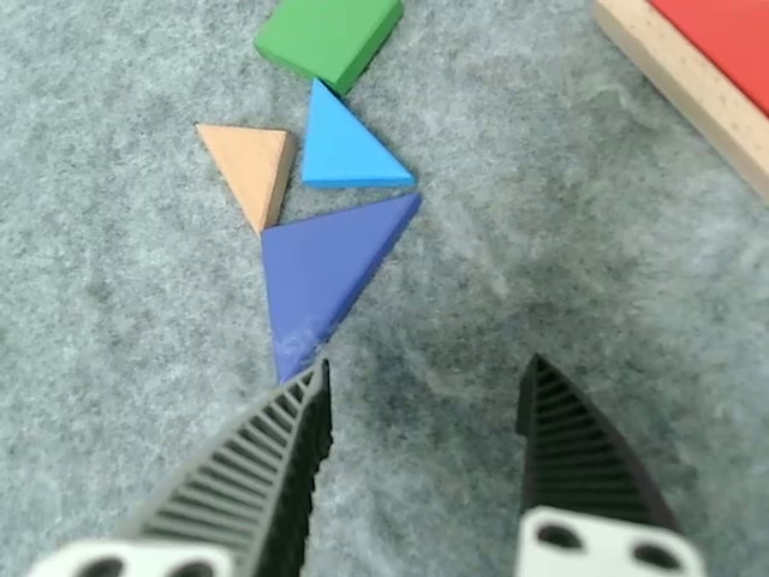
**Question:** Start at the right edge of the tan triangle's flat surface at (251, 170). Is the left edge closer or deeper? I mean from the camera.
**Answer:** Deeper

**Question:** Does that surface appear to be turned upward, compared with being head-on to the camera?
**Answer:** Yes

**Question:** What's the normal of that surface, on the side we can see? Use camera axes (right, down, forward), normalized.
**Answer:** (-0.32, -0.16, -0.93)

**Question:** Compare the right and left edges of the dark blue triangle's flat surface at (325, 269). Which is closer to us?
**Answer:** Right

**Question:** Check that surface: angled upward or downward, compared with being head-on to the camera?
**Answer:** Up

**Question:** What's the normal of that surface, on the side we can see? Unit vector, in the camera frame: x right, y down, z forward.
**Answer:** (-0.22, -0.23, -0.95)

